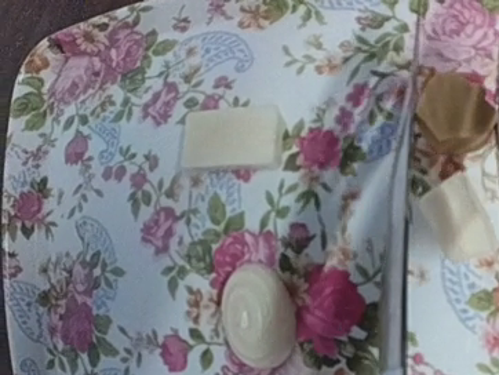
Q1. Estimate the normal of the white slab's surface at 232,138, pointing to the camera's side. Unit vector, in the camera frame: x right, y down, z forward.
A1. [-0.35, -0.13, -0.93]

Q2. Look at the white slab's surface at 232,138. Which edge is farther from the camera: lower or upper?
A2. The upper edge.

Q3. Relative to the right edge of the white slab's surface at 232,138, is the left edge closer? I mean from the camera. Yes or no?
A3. No.

